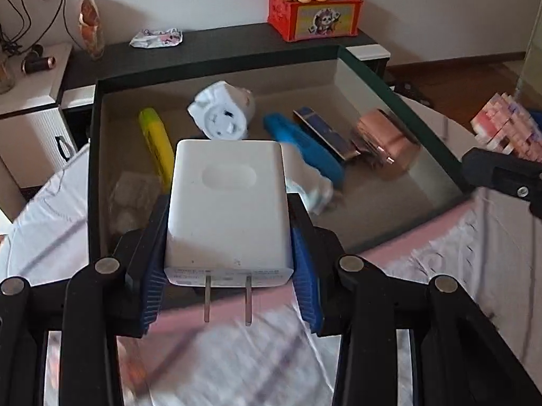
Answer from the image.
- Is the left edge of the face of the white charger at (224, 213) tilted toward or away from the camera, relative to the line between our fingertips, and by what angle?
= away by 1°
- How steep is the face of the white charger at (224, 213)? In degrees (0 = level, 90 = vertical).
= 7°
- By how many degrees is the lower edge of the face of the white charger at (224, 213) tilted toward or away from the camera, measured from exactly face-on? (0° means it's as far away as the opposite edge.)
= toward by 26°
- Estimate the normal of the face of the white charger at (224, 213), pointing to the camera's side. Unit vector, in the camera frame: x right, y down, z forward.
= [0.10, -0.46, -0.88]
